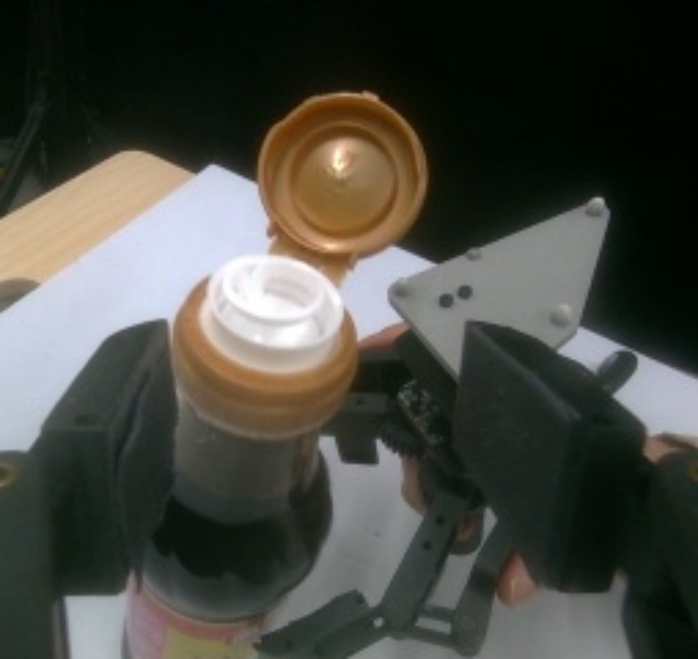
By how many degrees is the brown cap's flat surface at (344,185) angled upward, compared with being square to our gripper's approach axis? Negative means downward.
19
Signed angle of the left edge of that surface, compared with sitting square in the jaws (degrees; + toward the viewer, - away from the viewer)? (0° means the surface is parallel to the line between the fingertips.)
-12
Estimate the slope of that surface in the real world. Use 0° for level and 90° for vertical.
48°
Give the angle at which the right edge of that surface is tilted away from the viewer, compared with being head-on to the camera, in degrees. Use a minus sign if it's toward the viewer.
-4
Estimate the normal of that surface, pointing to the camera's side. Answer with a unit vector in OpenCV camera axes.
(-0.06, -0.02, -1.00)
